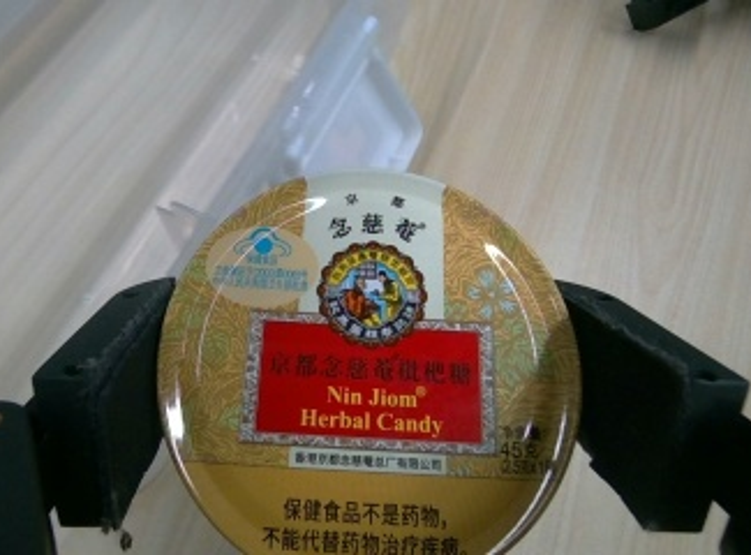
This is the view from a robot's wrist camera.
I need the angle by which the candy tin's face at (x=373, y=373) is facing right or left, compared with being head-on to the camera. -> right by 6°
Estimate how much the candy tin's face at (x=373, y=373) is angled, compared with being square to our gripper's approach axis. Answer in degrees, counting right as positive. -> 0
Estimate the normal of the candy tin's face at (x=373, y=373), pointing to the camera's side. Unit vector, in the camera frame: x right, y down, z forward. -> x=0.11, y=-0.22, z=-0.97
